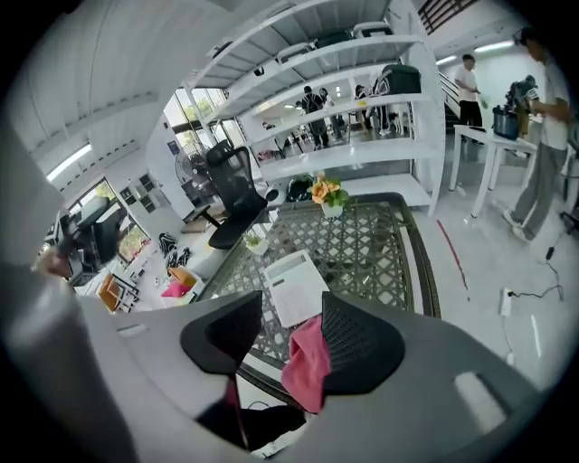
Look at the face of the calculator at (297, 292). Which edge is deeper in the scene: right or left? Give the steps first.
Normal (right, down, forward): x=-0.30, y=-0.64, z=-0.71
Result: left
